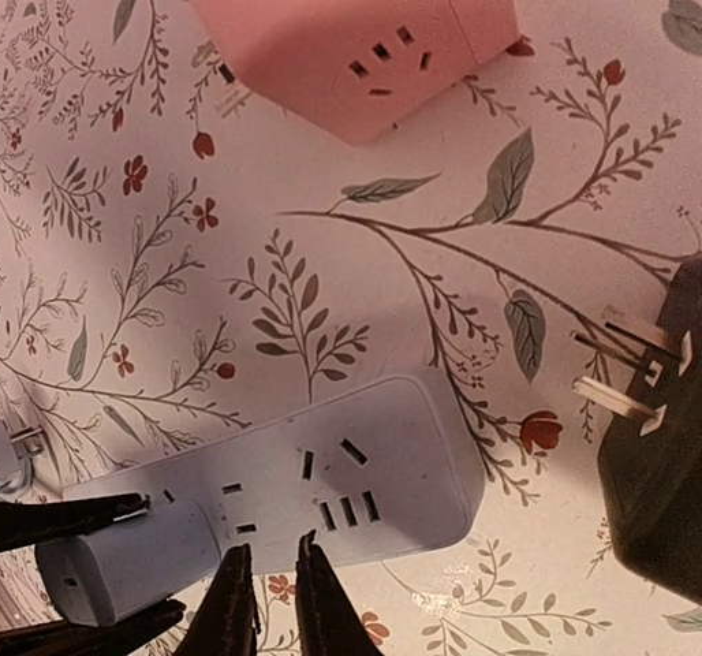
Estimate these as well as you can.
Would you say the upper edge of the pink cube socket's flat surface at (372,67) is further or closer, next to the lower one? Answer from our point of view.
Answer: Closer.
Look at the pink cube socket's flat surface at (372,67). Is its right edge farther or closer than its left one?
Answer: Farther.
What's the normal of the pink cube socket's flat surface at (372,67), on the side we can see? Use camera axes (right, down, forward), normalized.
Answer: [0.44, 0.90, -0.09]
